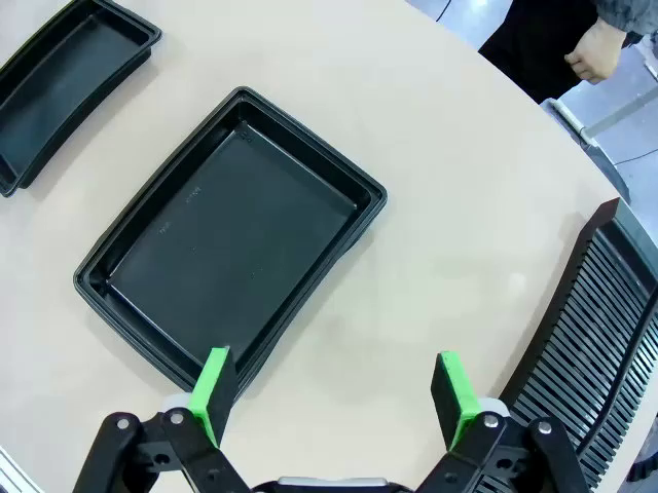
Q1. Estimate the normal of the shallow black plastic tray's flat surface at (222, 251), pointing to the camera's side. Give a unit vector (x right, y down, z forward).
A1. (0.16, -0.18, -0.97)

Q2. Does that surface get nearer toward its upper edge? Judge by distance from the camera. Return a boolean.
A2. False

